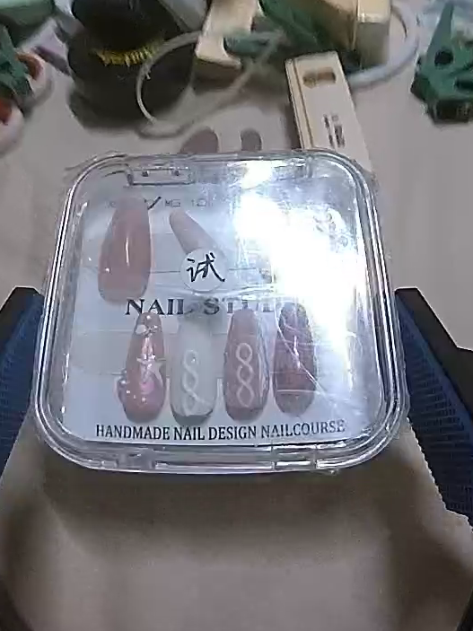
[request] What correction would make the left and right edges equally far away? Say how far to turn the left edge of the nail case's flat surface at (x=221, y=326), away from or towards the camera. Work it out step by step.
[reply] Normal (right, down, forward): [-0.05, -0.38, -0.92]
Result: turn it 5° towards the camera
